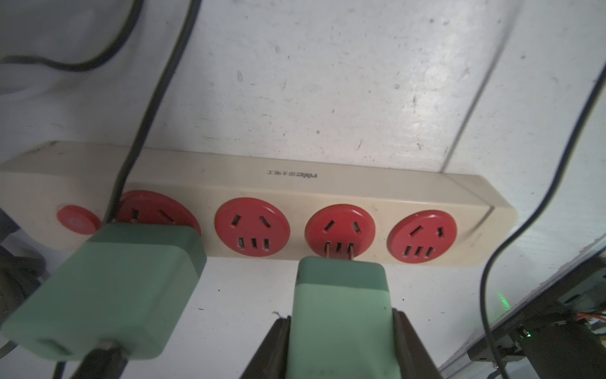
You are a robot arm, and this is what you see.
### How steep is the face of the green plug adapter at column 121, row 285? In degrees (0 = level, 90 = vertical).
89°

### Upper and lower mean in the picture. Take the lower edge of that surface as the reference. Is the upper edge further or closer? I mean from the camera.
Further

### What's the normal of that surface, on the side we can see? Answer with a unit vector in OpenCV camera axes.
[0.08, -0.78, -0.62]

